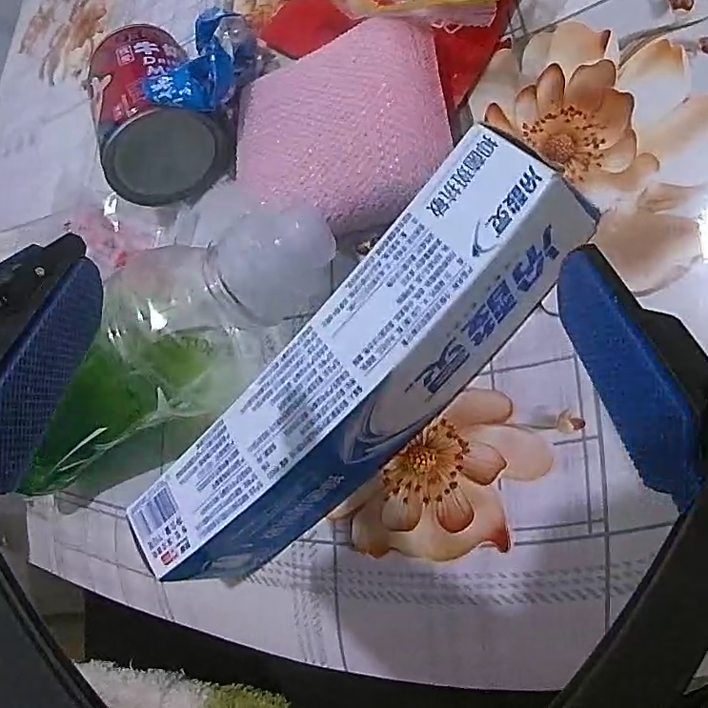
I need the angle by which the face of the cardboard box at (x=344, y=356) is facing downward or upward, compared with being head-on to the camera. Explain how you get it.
Normal (right, down, forward): (-0.52, -0.12, -0.85)
Result: 8 degrees up
